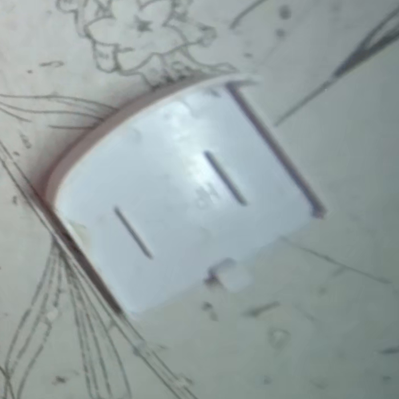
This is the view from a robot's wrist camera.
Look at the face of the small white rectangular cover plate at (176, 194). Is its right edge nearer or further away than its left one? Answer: Further away
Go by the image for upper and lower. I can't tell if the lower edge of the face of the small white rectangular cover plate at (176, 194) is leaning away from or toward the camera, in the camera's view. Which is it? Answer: Away from the camera
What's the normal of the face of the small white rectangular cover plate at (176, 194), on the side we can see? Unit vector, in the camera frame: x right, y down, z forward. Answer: x=0.54, y=0.30, z=-0.79
